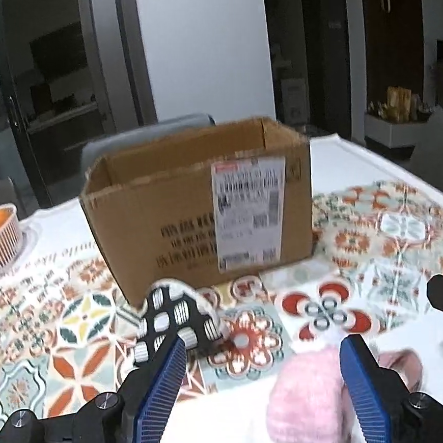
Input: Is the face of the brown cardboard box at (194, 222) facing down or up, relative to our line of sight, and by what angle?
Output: 29° down.
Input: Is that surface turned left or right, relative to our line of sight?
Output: Right.
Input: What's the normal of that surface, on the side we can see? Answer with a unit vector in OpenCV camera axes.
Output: x=0.21, y=0.48, z=-0.85
